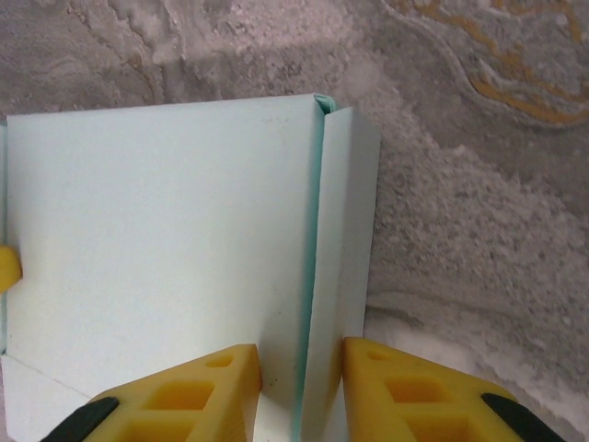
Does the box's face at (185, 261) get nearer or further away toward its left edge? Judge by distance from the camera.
Further away.

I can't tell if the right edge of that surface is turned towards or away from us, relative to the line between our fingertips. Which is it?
Towards us.

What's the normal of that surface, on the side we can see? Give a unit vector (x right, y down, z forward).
(-0.46, 0.04, -0.89)

